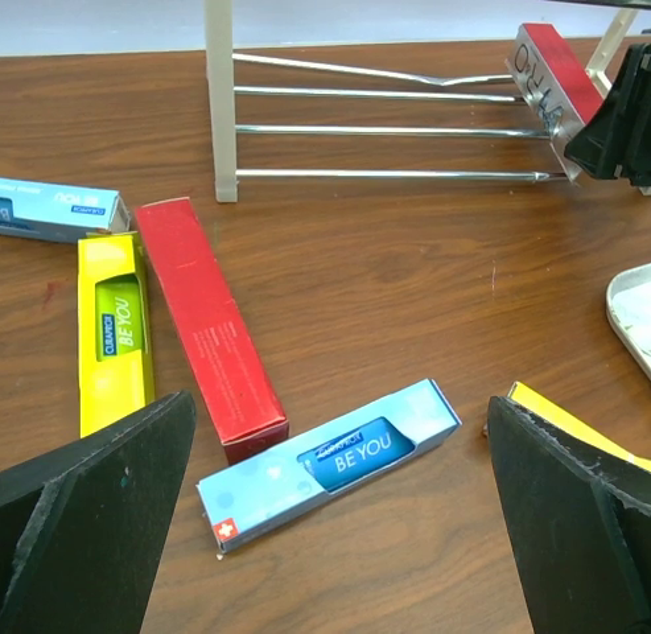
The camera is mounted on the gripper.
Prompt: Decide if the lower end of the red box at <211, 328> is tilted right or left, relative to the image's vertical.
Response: right

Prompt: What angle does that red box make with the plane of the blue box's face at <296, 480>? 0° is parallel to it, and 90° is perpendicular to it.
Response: 1 degree

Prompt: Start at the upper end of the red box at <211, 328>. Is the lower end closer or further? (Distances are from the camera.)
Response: closer

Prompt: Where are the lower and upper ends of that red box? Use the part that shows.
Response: <262, 450> and <159, 201>

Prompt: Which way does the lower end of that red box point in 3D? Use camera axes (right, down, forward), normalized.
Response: [0.42, 0.79, -0.45]

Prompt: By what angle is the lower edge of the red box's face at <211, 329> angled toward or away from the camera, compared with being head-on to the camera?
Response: 30 degrees toward

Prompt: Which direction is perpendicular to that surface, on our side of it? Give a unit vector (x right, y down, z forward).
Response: [0.07, -0.52, -0.85]

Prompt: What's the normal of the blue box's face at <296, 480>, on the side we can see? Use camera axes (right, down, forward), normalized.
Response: [0.11, -0.55, -0.83]

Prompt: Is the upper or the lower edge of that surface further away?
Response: upper

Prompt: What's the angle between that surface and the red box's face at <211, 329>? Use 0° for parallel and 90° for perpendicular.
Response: 3 degrees

